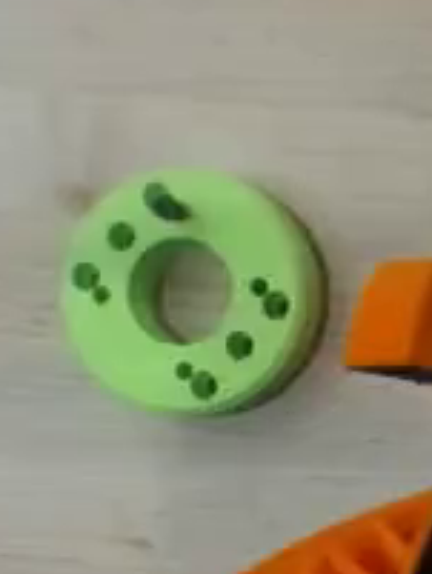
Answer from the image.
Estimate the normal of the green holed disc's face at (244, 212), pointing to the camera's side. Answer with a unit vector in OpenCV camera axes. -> [-0.42, -0.13, -0.90]
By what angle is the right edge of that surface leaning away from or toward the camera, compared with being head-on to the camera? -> 23° toward the camera.
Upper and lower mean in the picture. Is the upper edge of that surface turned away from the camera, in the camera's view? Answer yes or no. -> Yes.
